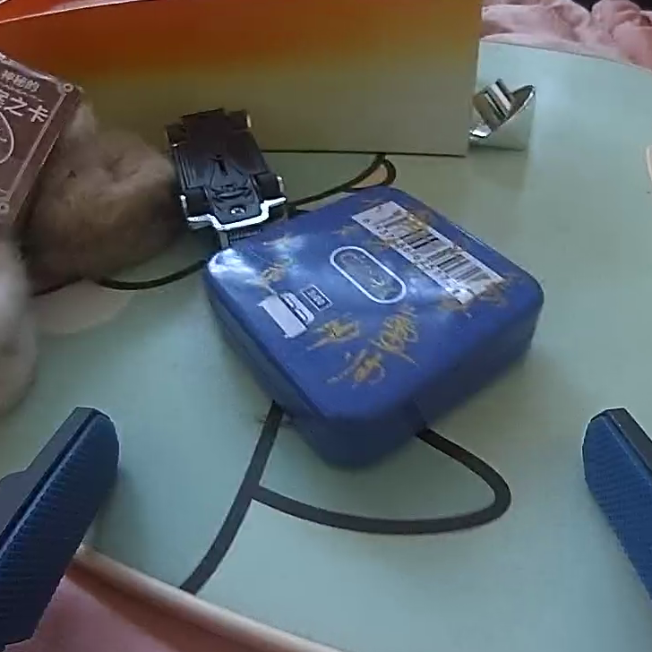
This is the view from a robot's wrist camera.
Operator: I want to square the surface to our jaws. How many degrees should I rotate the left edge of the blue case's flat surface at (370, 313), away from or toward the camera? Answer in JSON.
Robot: {"turn": "none", "degrees": 0}
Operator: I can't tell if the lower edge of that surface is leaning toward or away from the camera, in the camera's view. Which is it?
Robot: toward
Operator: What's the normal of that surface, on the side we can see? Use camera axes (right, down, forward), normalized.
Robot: (-0.03, -0.66, -0.75)
